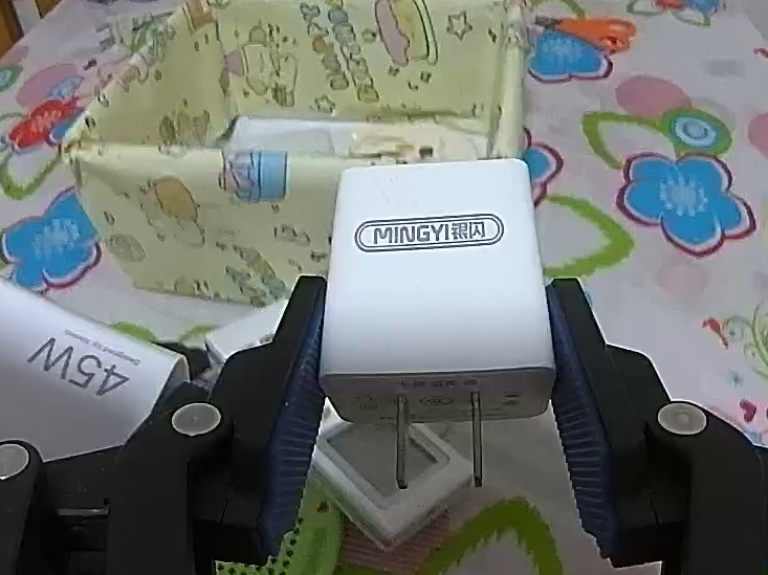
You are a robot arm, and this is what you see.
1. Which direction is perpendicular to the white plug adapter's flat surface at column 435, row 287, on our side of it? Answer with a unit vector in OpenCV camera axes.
(-0.13, -0.48, -0.87)
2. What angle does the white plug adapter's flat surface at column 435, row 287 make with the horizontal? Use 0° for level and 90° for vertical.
10 deg
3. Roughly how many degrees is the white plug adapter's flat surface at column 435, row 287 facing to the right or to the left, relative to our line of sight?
5 deg to the left
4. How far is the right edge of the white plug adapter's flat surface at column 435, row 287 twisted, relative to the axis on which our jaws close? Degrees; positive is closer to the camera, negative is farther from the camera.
4
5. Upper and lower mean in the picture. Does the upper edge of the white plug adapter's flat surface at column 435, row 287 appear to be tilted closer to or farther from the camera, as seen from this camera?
Farther from the camera
